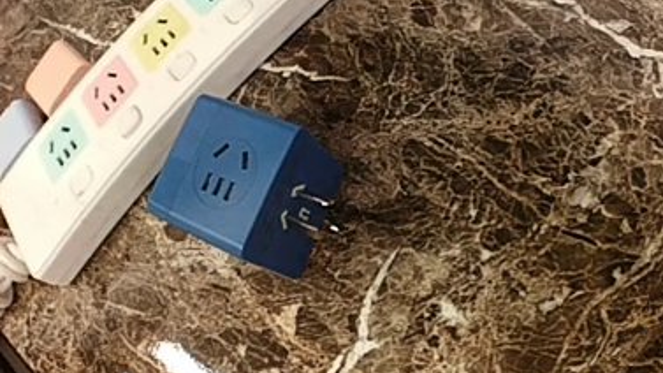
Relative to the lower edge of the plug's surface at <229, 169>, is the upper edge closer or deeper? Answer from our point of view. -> deeper
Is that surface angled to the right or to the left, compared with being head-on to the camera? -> to the left
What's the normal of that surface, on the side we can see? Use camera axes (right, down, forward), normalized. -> (-0.35, -0.30, -0.89)
